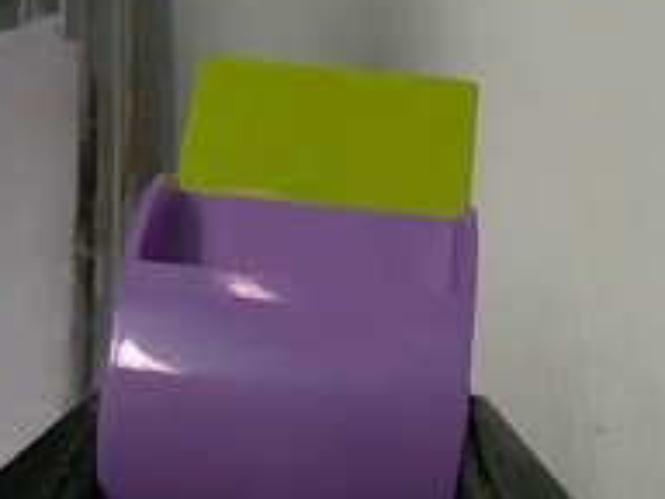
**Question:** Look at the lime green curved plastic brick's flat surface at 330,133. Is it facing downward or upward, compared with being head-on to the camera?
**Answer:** Up.

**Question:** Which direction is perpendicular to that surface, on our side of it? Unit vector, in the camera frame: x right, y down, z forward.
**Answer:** (0.04, -0.59, -0.81)

